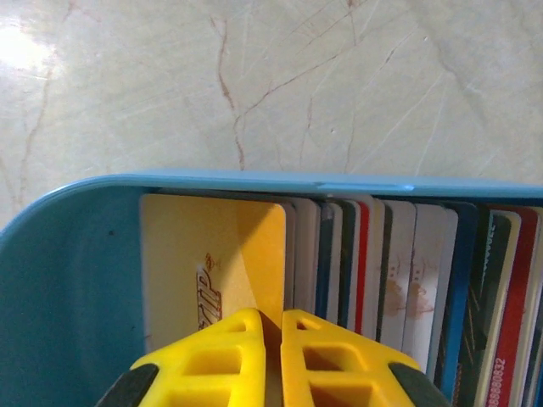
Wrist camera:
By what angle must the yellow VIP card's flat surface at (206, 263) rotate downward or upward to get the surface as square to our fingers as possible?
turn it 19 degrees down
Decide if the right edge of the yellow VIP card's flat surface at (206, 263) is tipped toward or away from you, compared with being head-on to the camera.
toward
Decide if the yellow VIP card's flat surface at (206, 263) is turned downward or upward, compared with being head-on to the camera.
down
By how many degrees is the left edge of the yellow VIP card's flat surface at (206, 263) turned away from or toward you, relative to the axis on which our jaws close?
30 degrees away
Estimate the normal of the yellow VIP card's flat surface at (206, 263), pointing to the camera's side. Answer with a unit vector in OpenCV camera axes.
(-0.50, 0.11, -0.86)
